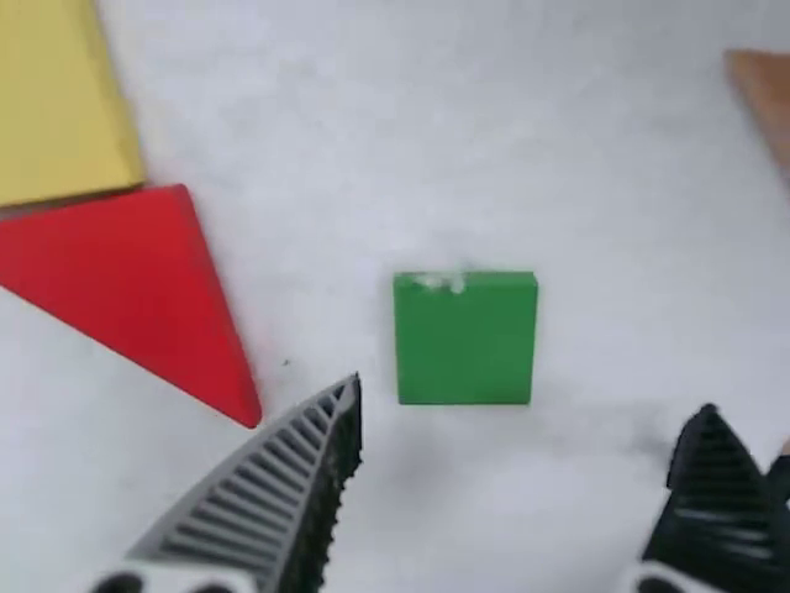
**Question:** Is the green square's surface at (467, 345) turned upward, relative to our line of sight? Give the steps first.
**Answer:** Normal (right, down, forward): [-0.16, 0.39, -0.91]
Result: No.

